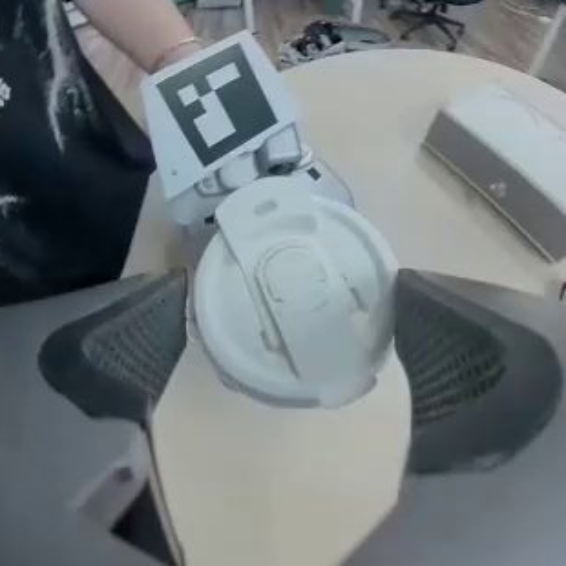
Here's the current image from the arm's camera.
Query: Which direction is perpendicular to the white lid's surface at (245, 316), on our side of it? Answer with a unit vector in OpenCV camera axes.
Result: (-0.12, -0.04, -0.99)
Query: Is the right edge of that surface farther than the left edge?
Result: No
